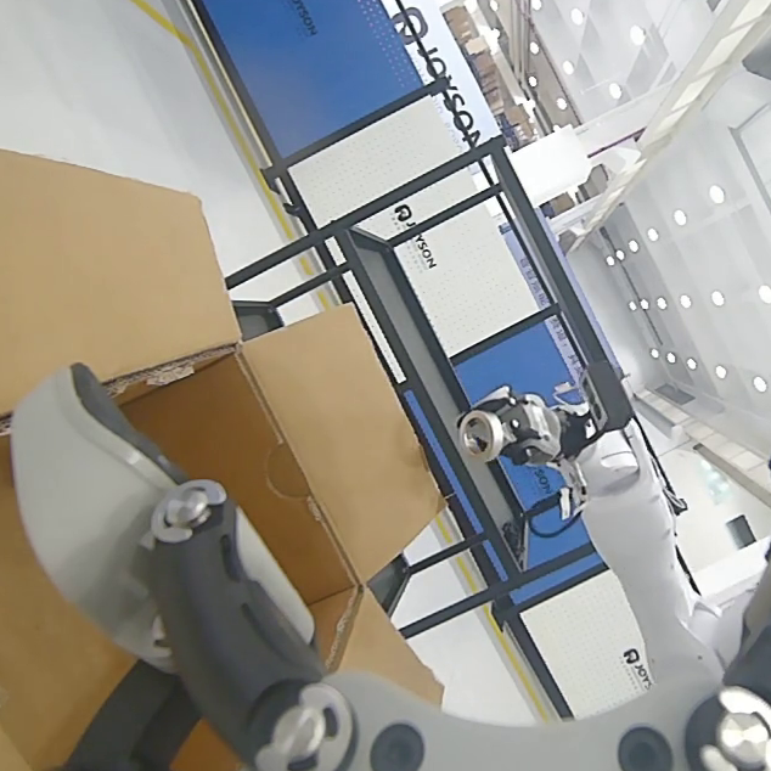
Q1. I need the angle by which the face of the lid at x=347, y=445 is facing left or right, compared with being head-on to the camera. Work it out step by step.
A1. Normal (right, down, forward): (0.58, -0.18, -0.79)
Result: 32° right.

